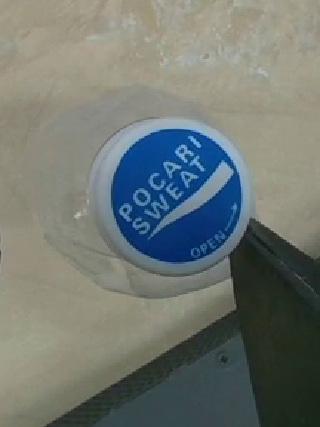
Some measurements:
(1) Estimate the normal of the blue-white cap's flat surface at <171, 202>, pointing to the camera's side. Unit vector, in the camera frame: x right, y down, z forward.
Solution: x=0.10, y=0.09, z=-0.99
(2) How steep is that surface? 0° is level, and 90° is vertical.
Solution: 6 deg
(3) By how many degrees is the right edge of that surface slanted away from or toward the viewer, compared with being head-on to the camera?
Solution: Away by 7 deg
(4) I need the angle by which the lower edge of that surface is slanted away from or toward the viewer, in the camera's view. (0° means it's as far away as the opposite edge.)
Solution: Away by 4 deg
